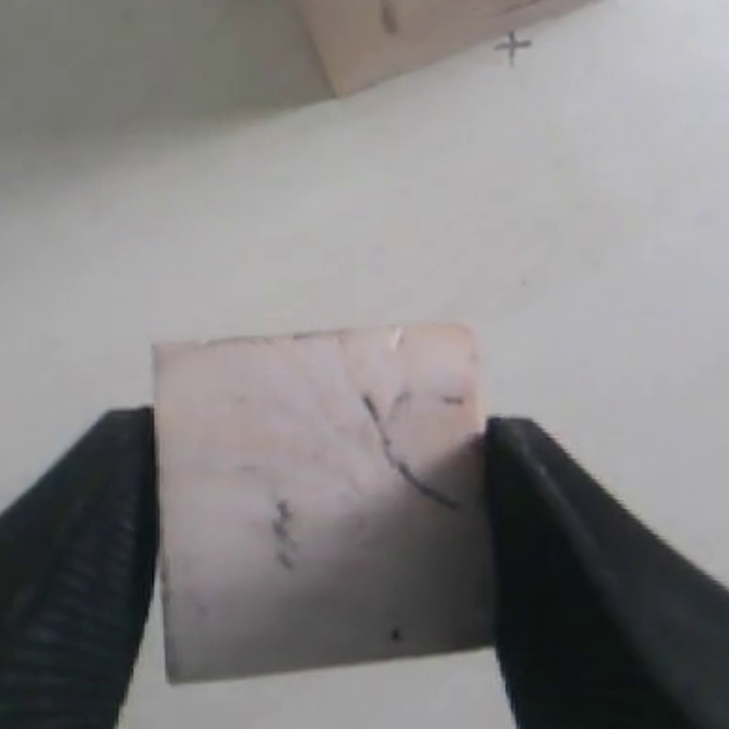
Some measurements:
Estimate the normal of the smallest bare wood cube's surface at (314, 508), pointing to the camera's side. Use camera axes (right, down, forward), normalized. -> (0.19, 0.02, -0.98)
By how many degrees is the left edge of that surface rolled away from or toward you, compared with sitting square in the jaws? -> Toward by 8°
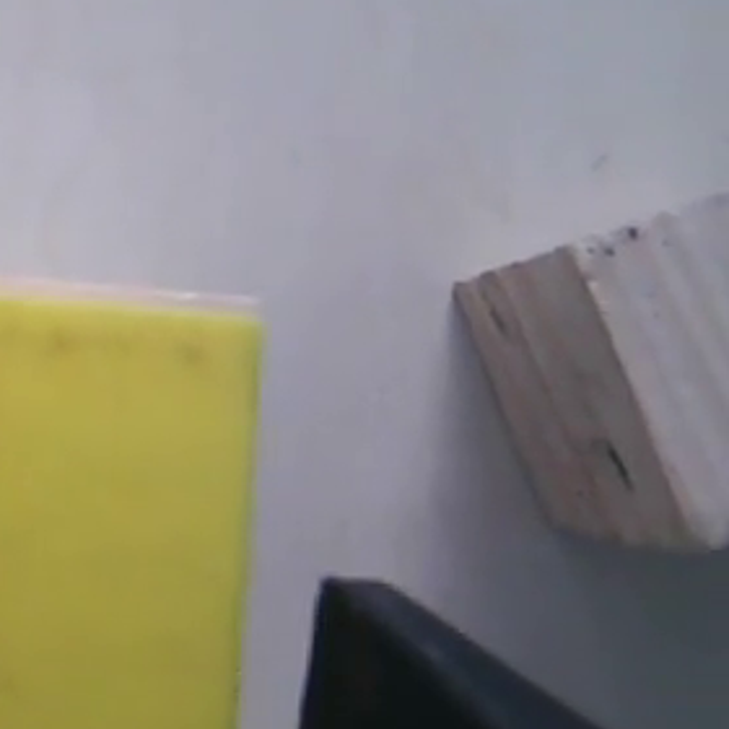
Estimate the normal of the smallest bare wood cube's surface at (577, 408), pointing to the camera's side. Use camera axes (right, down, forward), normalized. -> (-0.90, 0.32, -0.30)
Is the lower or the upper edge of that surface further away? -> Lower
